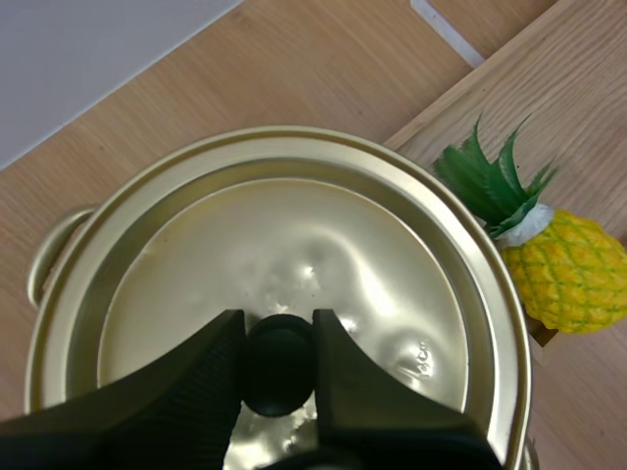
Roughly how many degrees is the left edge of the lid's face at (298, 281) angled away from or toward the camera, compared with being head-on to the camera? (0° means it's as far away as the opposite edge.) 3 degrees away
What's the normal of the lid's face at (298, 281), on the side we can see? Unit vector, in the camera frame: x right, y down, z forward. x=-0.02, y=-0.11, z=-0.99
